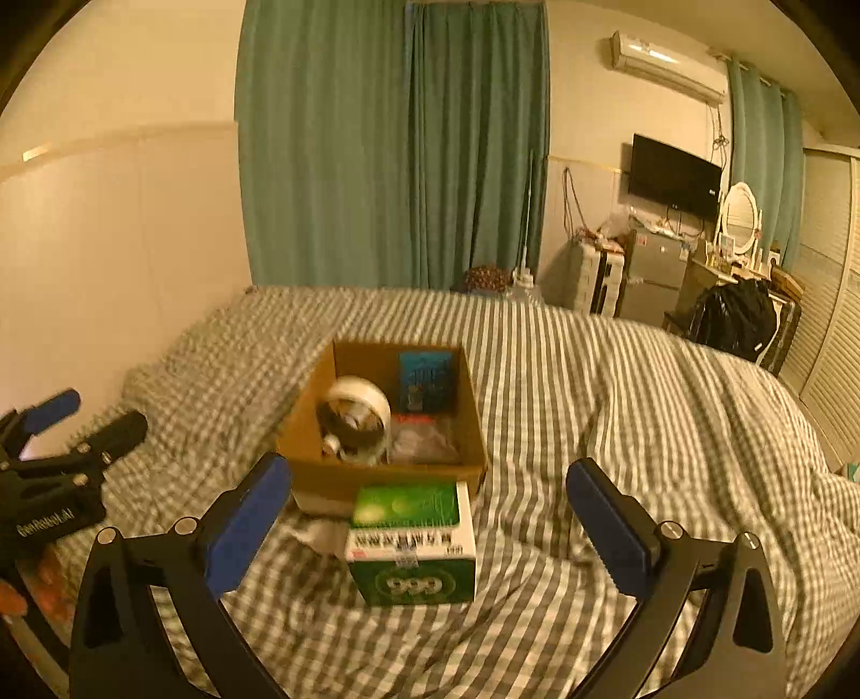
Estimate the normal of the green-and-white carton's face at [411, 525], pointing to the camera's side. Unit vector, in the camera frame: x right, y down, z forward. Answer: [-0.04, -0.93, -0.37]
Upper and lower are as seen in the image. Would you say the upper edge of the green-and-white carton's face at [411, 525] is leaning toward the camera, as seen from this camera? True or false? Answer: false
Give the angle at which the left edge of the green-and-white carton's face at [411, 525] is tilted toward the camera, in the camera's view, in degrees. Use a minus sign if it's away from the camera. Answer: -5
